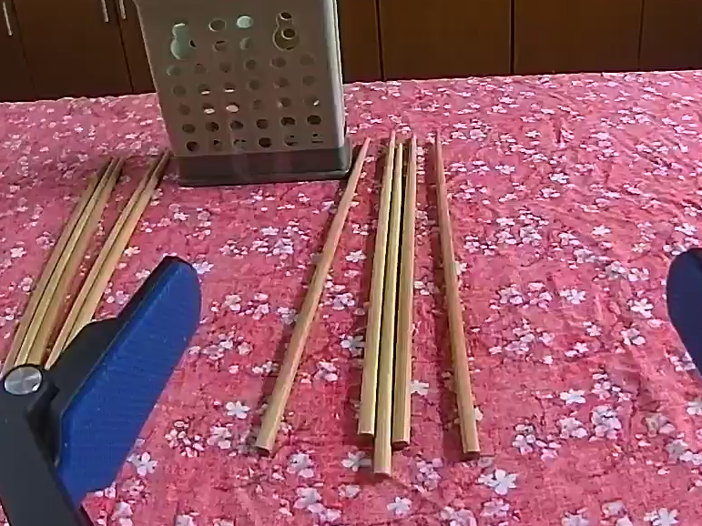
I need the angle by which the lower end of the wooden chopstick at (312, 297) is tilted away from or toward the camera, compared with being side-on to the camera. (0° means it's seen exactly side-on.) 47° toward
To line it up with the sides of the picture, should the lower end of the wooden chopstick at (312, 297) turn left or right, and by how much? turn it 19° right
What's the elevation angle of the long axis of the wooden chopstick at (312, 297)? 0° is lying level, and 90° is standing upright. 0°
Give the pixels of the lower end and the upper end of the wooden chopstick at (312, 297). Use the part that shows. (261, 453) and (367, 140)
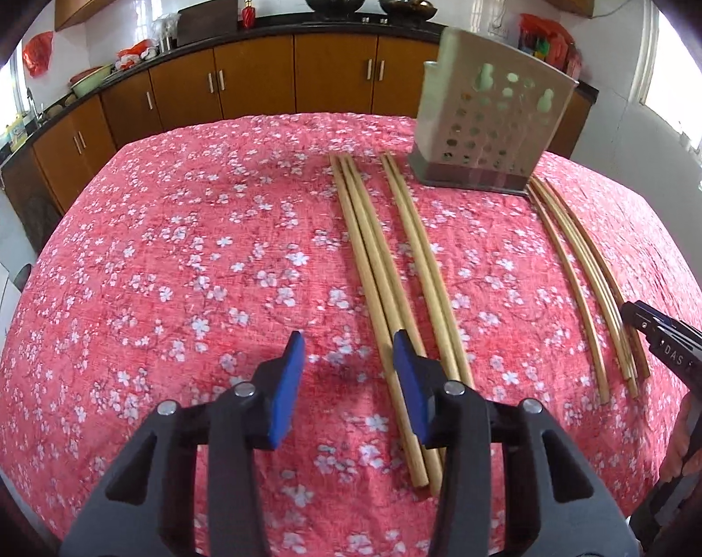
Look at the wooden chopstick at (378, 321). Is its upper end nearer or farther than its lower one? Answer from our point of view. farther
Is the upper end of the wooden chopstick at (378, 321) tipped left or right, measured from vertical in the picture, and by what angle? 15° left
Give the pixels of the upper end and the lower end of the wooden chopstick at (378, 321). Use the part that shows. (332, 154) and (419, 487)
